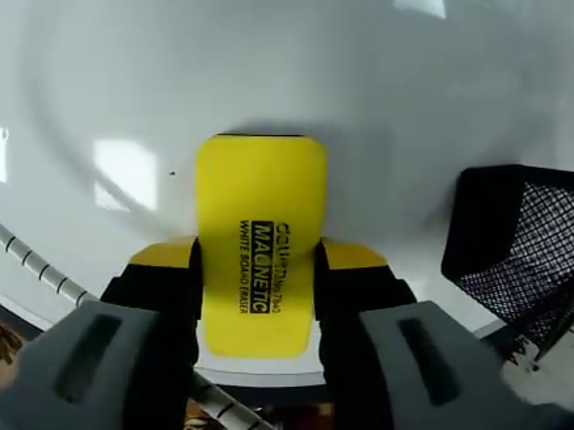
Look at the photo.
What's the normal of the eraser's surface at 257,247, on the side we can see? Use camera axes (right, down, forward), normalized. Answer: (0.14, 0.26, -0.96)
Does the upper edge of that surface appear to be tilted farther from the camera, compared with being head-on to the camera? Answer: No
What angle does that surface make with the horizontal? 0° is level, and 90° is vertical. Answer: 4°
